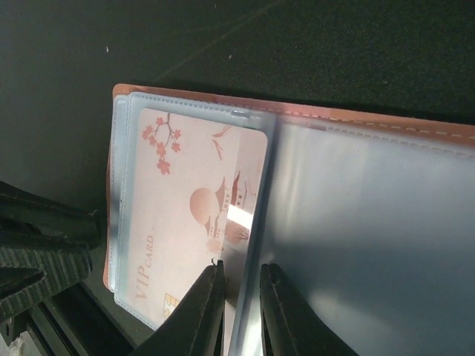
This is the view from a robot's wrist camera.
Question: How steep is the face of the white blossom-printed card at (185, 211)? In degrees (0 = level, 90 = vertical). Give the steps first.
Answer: Normal (right, down, forward): (-0.54, 0.10, -0.84)
Up: (-0.57, 0.09, -0.82)
Result: 2°

